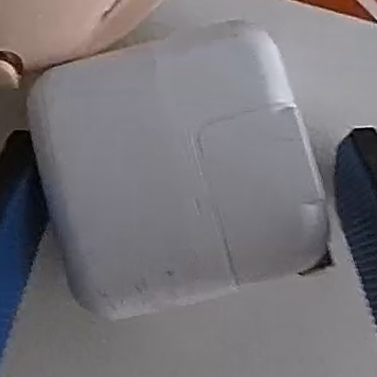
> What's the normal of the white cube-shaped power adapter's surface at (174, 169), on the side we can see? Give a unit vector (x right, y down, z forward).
x=0.00, y=-0.06, z=-1.00
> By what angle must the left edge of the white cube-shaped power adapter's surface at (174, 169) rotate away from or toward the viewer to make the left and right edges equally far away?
Turn it toward the viewer by 1°.
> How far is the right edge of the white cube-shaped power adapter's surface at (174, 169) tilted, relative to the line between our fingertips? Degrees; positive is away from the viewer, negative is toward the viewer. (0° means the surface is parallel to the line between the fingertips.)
0
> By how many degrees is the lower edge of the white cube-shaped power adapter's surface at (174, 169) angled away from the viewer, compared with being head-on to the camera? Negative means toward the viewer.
-5
